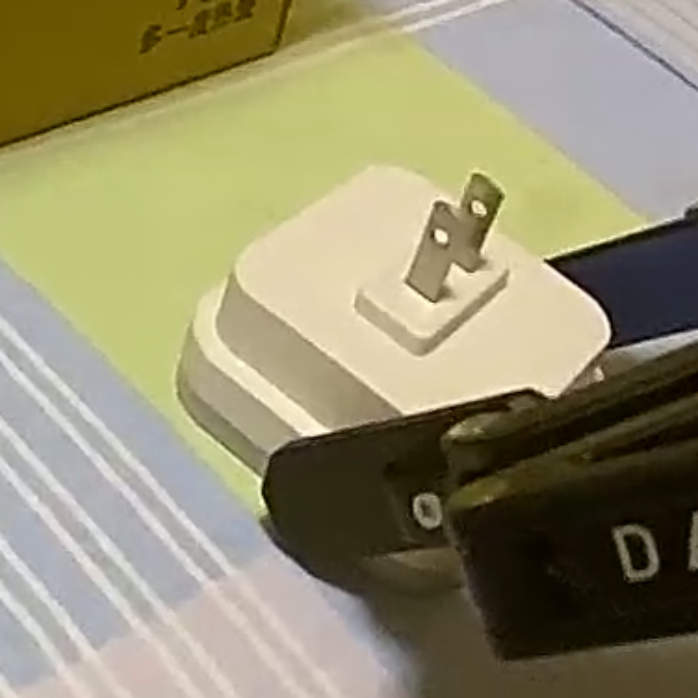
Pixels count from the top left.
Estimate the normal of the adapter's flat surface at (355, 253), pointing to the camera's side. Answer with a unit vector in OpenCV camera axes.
(0.25, -0.71, -0.66)
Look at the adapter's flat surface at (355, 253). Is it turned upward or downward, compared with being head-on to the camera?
up
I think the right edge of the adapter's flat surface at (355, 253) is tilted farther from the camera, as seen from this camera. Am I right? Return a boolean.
true
